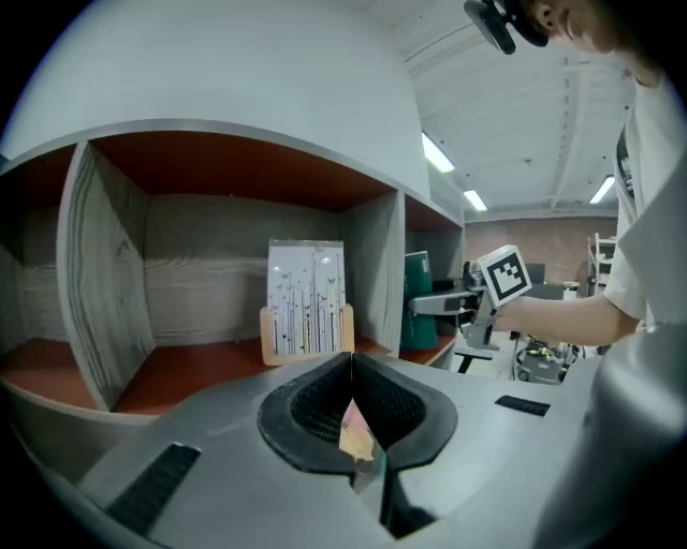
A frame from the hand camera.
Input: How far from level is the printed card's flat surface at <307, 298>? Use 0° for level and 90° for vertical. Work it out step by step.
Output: Normal (right, down, forward): x=0.22, y=-0.20, z=-0.95
Up: x=-0.01, y=1.00, z=0.06
Result: 75 deg
